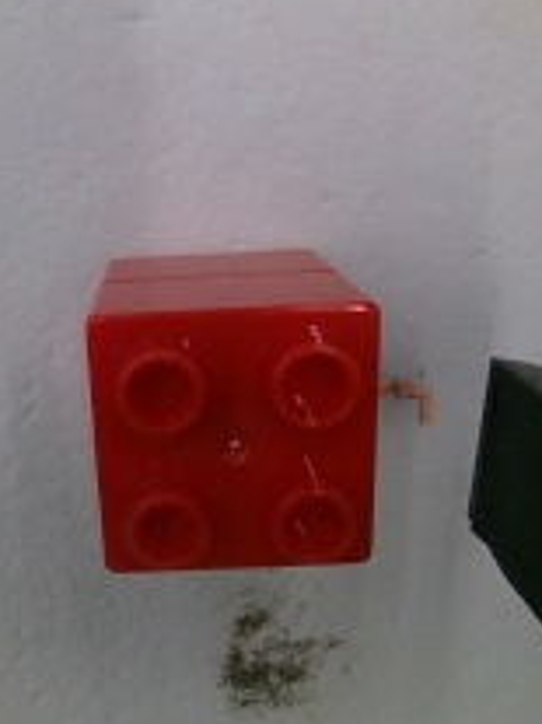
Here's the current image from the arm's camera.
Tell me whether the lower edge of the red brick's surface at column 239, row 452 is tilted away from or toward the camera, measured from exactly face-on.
away from the camera

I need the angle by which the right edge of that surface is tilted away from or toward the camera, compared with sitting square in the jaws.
0 degrees

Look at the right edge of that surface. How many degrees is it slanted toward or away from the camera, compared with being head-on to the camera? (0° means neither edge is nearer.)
away from the camera by 7 degrees

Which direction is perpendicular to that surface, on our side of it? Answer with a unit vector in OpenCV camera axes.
(0.15, 0.25, -0.96)

